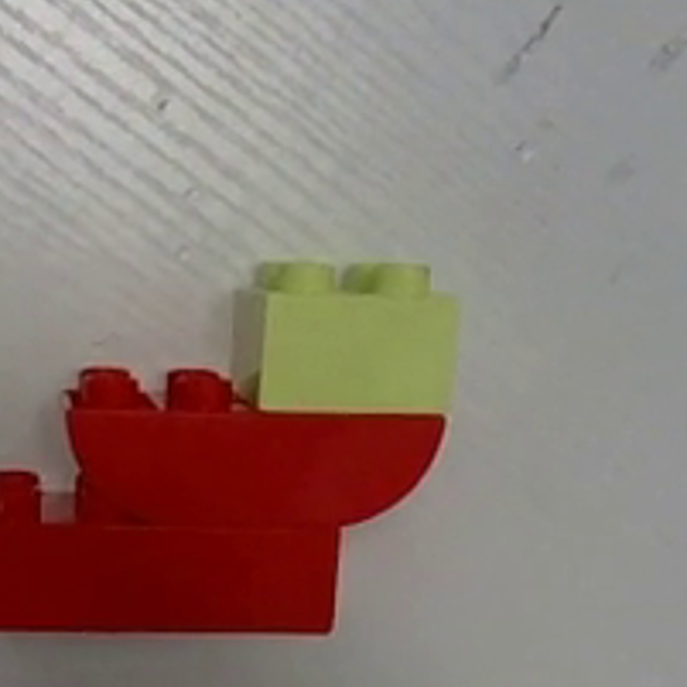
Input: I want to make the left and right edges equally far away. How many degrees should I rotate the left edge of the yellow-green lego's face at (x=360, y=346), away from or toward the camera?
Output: Turn it away from the camera by 15 degrees
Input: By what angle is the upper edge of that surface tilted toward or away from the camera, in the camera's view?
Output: Toward the camera by 3 degrees
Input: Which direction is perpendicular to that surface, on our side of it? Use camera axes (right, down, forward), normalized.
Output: [0.25, 0.04, -0.97]
